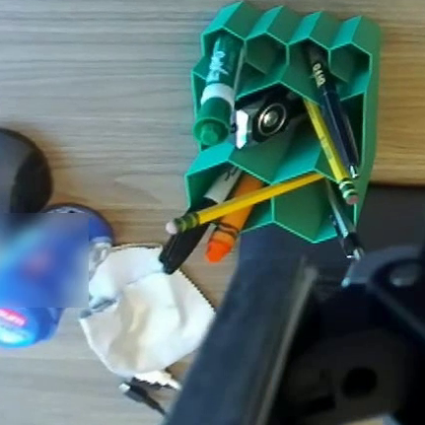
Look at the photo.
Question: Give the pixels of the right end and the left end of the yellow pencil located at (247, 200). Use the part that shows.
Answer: (322, 173) and (166, 229)

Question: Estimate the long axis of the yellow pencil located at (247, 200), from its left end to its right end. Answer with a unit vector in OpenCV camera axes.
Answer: x=0.71, y=-0.26, z=0.65

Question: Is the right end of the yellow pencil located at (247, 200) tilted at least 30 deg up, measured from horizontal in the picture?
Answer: nope

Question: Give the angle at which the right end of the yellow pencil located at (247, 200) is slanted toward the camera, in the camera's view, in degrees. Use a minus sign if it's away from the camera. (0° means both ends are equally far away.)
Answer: -44

